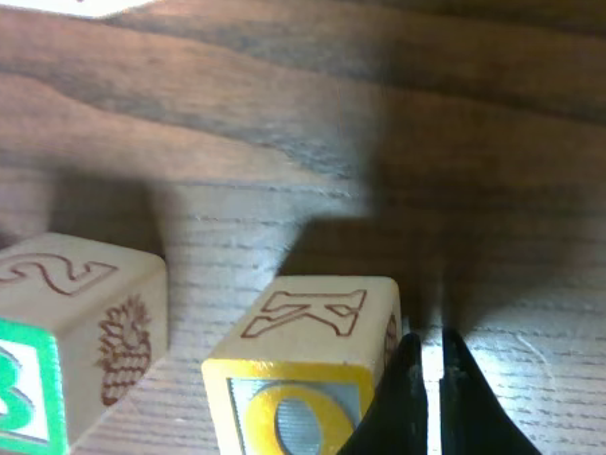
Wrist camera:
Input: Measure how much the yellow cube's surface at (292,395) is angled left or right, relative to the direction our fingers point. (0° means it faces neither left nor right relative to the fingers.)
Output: 5 degrees left.
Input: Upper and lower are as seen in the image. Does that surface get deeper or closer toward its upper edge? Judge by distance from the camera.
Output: Closer.
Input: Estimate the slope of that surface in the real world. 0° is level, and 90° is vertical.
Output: 2 degrees.
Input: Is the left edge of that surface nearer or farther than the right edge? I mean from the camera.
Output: Farther.
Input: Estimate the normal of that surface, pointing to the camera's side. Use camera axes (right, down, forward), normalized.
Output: [-0.32, 0.37, -0.87]
